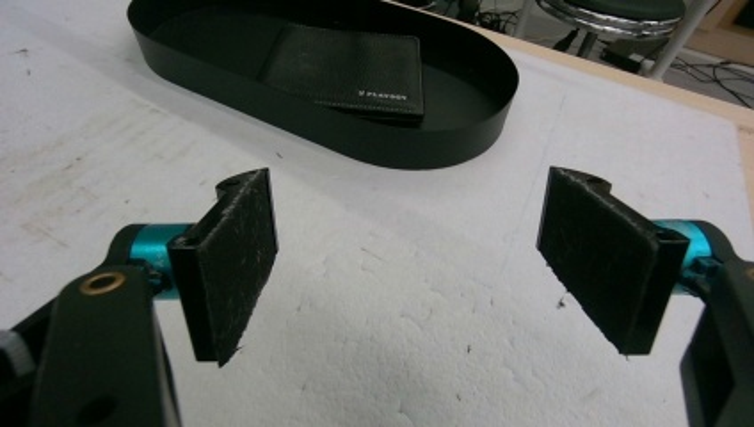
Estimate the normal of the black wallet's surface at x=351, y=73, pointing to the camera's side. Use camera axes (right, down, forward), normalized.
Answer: [0.09, -0.60, -0.79]
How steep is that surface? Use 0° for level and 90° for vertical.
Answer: 4°
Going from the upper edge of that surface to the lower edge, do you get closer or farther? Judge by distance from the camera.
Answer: Closer
